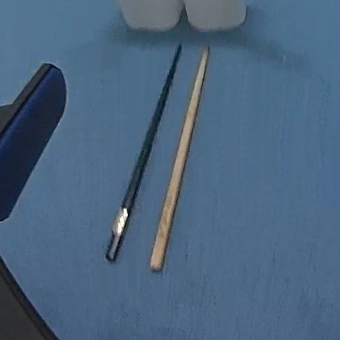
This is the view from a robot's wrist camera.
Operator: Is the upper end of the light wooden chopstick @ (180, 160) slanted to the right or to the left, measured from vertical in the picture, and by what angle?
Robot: right by 13 degrees
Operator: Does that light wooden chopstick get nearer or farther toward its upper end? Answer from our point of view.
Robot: farther
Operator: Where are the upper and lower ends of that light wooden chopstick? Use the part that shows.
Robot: (206, 47) and (153, 270)
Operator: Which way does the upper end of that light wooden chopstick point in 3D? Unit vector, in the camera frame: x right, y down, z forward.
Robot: x=0.21, y=-0.83, z=0.51
